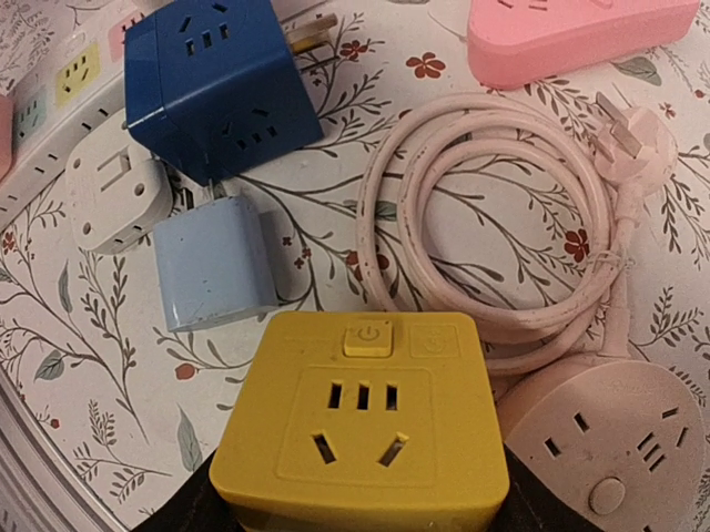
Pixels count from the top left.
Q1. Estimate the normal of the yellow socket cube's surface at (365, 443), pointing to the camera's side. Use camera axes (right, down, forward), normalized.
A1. (-0.02, -0.81, -0.58)

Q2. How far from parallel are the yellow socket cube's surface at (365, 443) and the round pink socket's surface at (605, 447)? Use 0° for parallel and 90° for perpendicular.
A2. 46 deg.

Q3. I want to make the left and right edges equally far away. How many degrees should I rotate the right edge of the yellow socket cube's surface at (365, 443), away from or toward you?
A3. 0 deg.

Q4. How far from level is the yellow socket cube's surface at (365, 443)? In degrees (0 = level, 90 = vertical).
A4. 47 deg.

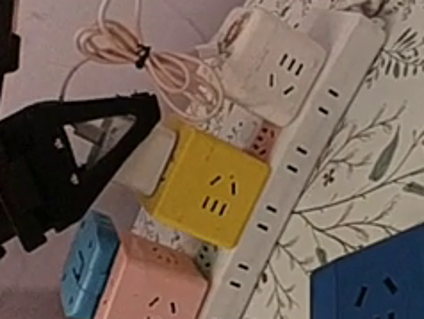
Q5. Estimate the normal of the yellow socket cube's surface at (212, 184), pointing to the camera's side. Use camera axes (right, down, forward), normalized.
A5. (0.25, 0.22, -0.94)

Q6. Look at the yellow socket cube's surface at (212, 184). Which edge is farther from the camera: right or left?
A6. The right edge.

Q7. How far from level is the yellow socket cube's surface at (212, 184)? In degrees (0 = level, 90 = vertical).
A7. 87 deg.

